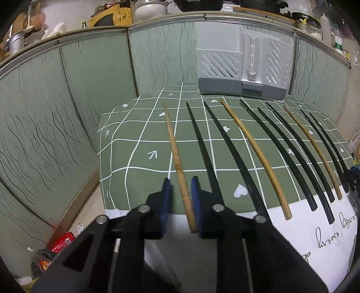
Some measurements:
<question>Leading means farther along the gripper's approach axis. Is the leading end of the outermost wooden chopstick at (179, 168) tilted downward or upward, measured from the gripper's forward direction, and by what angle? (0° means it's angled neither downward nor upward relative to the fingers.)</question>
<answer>26° up.</answer>
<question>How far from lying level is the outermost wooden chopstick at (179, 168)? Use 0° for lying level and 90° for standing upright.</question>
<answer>1°.</answer>
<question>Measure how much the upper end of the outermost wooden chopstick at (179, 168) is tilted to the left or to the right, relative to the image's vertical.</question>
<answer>13° left.</answer>
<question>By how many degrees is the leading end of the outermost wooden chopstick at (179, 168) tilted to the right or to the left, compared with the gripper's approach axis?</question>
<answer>11° left.</answer>
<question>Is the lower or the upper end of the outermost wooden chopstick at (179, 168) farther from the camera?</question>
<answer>Upper.</answer>
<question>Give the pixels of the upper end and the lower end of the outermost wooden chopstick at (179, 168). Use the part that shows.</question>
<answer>(164, 103) and (194, 232)</answer>
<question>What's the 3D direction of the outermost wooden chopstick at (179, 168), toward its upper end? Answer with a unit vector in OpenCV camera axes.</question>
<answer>x=-0.18, y=-0.64, z=0.75</answer>
